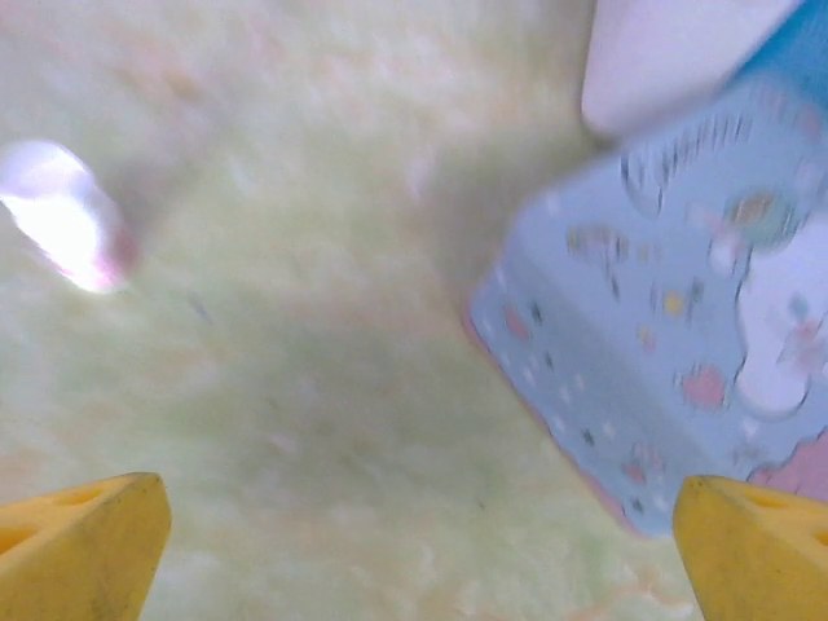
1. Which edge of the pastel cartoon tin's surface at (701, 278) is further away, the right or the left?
The right edge
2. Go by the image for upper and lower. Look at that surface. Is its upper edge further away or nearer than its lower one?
Further away
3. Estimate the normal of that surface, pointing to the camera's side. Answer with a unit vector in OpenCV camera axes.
x=0.18, y=-0.42, z=-0.89
